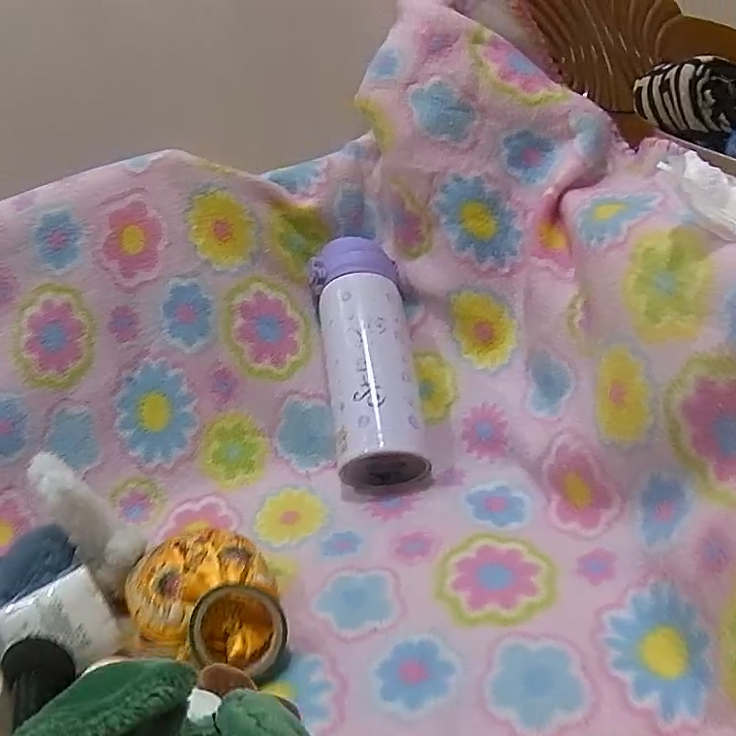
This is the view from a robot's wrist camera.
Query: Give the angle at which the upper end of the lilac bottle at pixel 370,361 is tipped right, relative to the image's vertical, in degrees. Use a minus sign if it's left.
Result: -11
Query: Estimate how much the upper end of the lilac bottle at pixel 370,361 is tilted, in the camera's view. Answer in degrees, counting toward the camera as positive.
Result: -35
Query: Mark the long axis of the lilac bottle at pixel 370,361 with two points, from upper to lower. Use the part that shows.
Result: 342,237 and 392,488
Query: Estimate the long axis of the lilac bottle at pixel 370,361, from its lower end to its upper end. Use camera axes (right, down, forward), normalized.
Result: x=-0.15, y=-0.83, z=0.54
